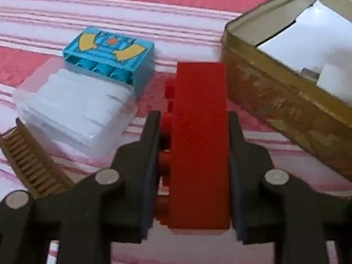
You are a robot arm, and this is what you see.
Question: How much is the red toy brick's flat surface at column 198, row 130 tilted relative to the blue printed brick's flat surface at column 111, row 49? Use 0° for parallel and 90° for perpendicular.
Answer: 16 deg

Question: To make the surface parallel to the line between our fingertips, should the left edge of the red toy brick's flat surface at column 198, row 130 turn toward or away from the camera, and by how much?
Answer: Turn it toward the camera by 1 deg

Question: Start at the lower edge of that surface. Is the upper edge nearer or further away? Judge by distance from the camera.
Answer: Further away

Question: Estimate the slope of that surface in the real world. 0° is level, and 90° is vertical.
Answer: 16 deg

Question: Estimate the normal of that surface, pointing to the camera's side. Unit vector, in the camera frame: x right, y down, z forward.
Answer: (-0.05, -0.38, -0.92)

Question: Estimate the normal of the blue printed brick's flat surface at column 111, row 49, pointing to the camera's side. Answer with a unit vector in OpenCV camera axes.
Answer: (0.04, -0.61, -0.79)

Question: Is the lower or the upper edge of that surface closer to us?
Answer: Lower

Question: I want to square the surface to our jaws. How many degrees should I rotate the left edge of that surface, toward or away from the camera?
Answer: Turn it away from the camera by 4 deg

